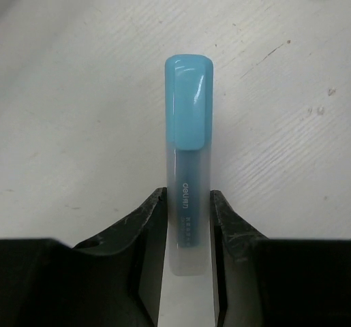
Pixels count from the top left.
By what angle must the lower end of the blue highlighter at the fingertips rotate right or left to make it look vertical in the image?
0°

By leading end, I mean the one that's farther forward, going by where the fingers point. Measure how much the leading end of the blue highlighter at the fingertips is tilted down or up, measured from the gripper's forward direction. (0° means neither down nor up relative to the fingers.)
Up by 54°

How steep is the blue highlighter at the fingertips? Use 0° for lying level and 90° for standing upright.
6°

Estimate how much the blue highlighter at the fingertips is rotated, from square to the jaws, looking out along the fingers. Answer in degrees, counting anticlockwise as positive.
-1

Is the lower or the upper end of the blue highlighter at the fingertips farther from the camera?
Lower

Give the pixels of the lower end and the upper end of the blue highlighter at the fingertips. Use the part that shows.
(187, 274) and (188, 54)

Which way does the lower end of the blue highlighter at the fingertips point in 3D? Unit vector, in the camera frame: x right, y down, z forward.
x=0.01, y=0.97, z=0.25

